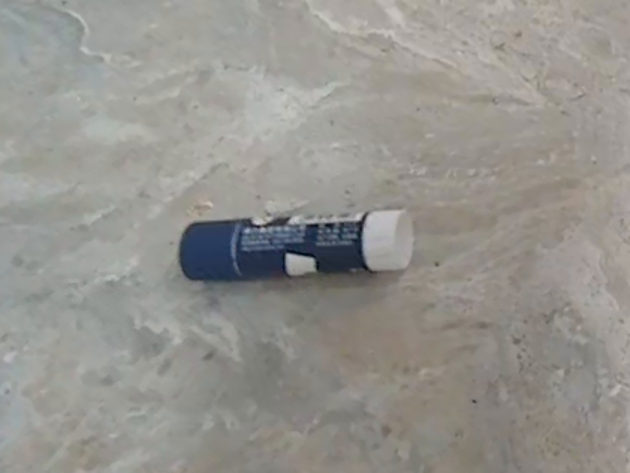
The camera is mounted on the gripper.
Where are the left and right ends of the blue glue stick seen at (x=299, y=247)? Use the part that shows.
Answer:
(x=177, y=253) and (x=412, y=243)
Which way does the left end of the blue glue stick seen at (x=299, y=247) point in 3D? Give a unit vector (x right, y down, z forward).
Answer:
x=-0.92, y=0.01, z=0.40
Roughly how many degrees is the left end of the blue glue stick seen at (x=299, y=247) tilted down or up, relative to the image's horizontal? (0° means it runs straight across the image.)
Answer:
2° down
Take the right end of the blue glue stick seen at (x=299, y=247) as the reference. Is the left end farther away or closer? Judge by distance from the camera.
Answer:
Farther away
